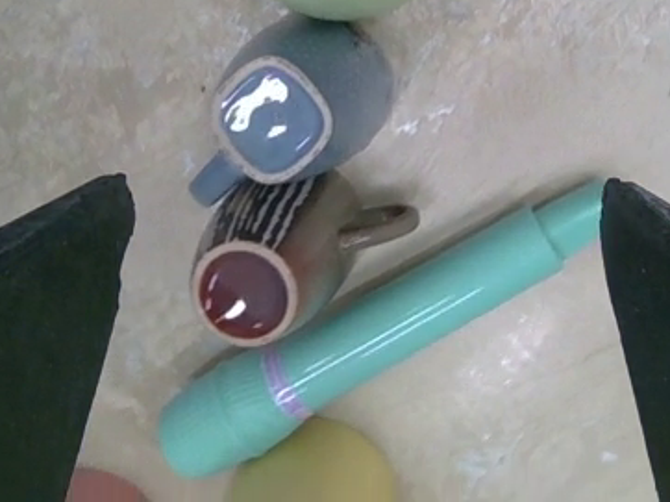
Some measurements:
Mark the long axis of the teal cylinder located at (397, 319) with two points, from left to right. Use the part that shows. (163, 452) and (610, 195)
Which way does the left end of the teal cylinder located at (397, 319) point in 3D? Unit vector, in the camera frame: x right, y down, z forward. x=-0.84, y=0.48, z=0.24
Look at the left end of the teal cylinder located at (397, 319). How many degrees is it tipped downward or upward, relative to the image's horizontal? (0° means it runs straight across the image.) down by 30 deg
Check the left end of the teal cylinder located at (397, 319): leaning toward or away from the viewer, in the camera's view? away
